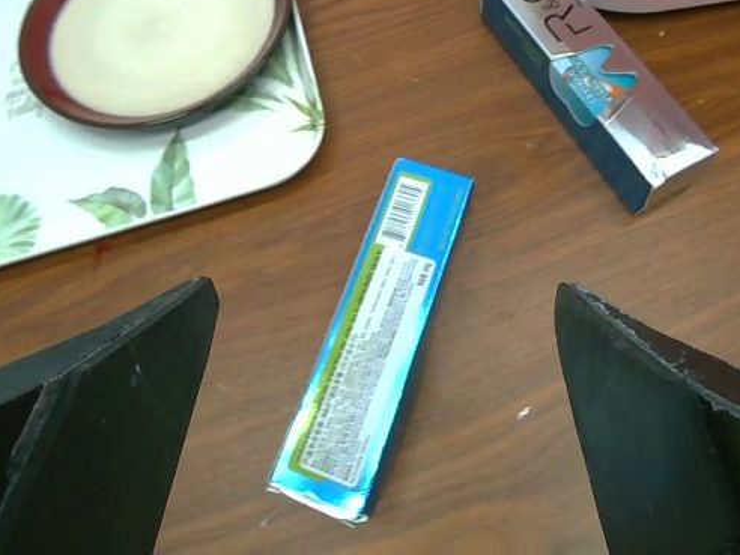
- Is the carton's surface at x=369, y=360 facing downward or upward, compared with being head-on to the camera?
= upward
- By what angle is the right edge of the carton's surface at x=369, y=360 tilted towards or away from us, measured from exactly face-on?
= towards us by 8°
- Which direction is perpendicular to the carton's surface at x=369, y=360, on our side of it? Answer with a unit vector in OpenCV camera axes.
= (-0.13, -0.29, -0.95)
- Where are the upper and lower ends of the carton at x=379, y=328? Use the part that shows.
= x=434, y=165 and x=317, y=513
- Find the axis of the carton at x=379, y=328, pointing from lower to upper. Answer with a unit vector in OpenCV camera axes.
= (0.32, -0.92, 0.24)
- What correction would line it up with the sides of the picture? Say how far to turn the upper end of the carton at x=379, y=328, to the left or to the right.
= turn it to the left by 19°
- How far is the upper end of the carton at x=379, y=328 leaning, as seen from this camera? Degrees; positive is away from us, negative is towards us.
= 10
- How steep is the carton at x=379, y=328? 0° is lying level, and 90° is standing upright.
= 0°
